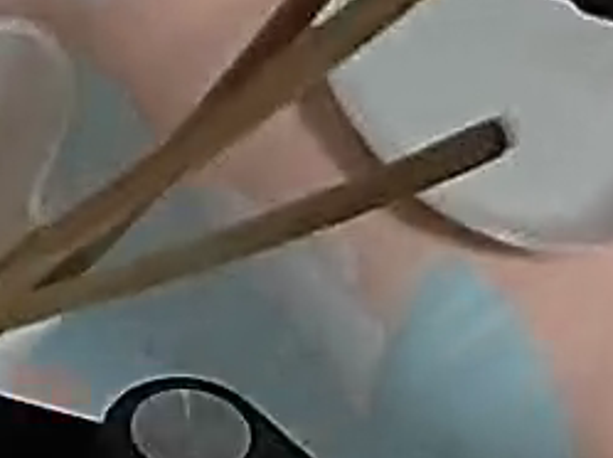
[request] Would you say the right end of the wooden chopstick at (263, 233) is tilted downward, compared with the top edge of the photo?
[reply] no
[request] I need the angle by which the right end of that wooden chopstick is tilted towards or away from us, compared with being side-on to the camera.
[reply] 40° towards
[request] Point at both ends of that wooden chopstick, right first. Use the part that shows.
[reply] (511, 135) and (8, 314)
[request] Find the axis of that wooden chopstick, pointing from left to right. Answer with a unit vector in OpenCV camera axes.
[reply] x=0.77, y=-0.23, z=-0.60
